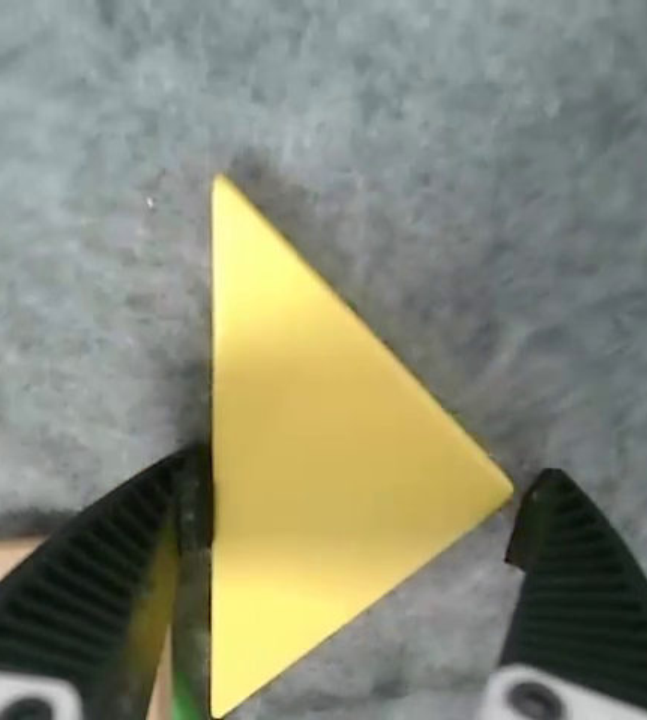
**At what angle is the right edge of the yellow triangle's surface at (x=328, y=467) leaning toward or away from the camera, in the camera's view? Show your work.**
Normal (right, down, forward): (0.03, 0.34, -0.94)
Result: 2 degrees away.

